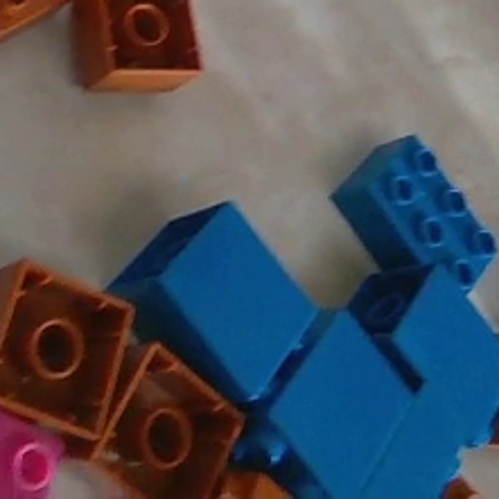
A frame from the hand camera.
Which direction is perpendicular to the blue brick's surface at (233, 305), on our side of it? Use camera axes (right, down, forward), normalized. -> x=0.56, y=-0.16, z=-0.81
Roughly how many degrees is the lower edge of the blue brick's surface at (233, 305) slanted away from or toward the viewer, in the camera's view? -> 8 degrees toward
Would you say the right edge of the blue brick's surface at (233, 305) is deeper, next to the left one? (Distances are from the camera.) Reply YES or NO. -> YES
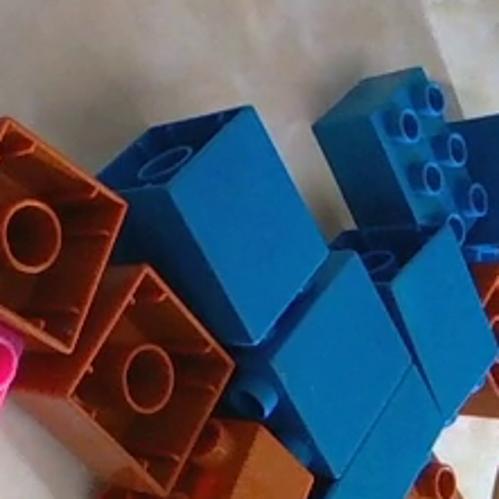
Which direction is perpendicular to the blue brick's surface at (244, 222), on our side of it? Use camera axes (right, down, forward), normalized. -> x=0.74, y=-0.06, z=-0.67
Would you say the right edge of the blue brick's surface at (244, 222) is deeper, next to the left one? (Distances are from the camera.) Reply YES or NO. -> YES
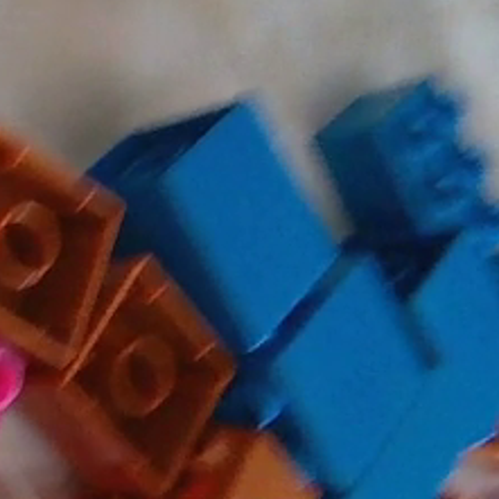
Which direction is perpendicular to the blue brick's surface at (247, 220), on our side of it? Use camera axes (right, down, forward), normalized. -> x=0.77, y=-0.12, z=-0.63
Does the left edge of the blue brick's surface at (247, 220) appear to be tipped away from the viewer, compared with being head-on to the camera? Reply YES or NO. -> NO
